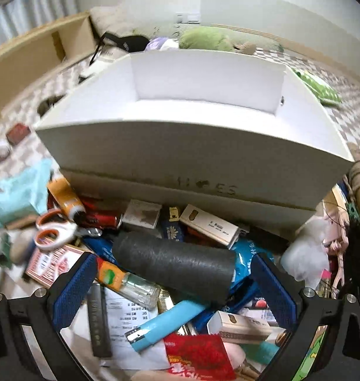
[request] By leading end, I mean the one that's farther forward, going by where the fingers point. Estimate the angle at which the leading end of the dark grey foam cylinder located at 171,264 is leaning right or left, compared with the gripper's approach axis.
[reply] 67 degrees left
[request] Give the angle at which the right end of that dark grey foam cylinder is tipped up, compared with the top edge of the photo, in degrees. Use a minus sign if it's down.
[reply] -19
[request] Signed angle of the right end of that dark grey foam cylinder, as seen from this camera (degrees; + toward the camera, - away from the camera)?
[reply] 18
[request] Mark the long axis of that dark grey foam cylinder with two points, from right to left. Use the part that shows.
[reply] 233,282 and 111,241
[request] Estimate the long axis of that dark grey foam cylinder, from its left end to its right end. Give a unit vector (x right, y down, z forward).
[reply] [0.92, 0.18, -0.34]
